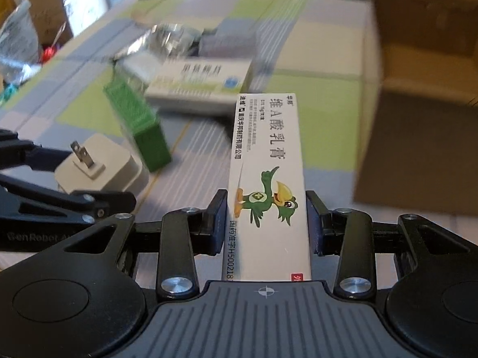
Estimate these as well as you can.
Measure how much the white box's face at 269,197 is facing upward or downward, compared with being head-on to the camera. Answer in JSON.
{"direction": "up", "degrees": 30}
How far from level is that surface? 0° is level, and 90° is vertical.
3°
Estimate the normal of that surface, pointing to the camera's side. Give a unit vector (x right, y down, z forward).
[-0.13, -0.56, -0.82]
